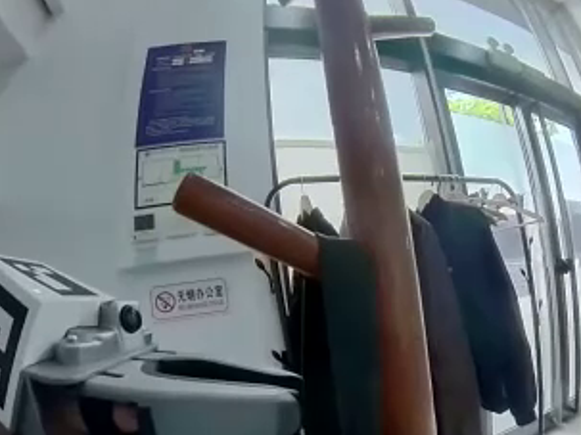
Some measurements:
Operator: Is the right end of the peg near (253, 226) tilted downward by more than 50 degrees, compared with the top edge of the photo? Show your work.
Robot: Ends: right (324, 262); left (177, 188)
Result: No
